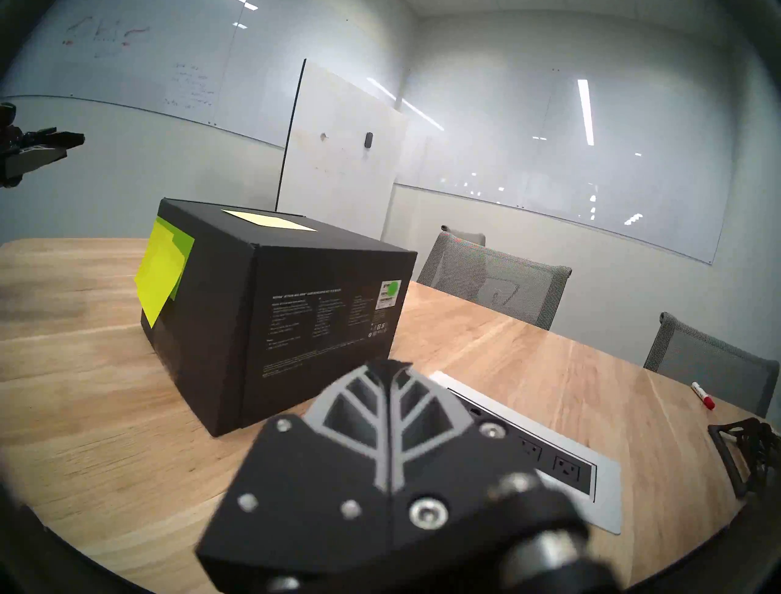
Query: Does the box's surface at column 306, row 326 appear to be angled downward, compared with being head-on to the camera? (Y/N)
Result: Y
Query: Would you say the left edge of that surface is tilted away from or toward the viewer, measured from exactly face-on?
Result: toward
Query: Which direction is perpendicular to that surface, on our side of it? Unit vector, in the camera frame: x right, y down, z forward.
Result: x=0.78, y=0.35, z=-0.51
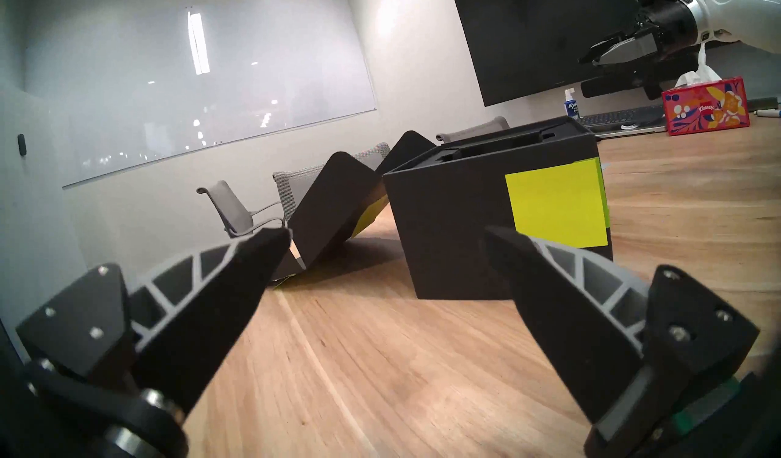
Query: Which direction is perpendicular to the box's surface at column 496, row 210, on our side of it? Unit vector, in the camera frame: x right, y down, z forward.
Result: x=-0.48, y=0.44, z=-0.76
